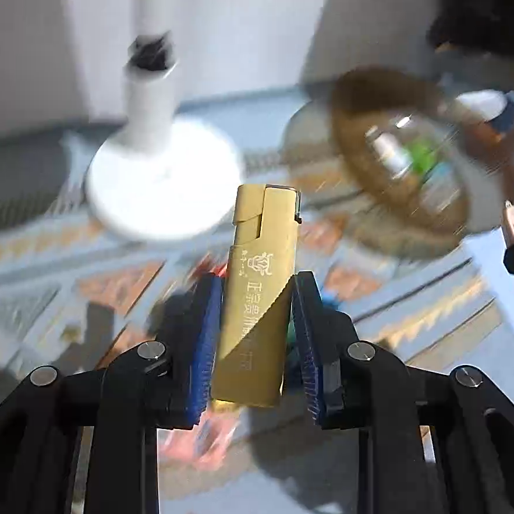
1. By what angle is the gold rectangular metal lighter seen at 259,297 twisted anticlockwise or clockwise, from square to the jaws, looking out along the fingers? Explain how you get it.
Ends: upper 273,185; lower 244,409
Axis, lower to upper (right, down, forward): (0.12, -0.97, 0.19)
Fingers: (-0.02, -0.44, 0.90)
Result: 9° clockwise.
